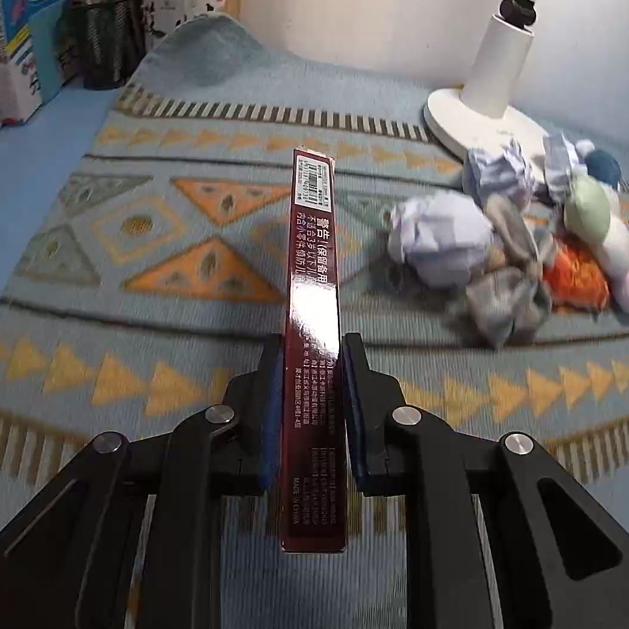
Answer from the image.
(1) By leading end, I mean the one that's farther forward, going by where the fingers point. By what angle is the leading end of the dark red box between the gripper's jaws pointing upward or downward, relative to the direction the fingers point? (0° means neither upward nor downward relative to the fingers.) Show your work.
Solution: Ends: upper column 311, row 149; lower column 314, row 552
Axis, lower to upper (right, down, forward): (-0.01, -0.86, 0.51)
Fingers: (-0.02, -0.43, 0.90)
Result: Up by 34 deg
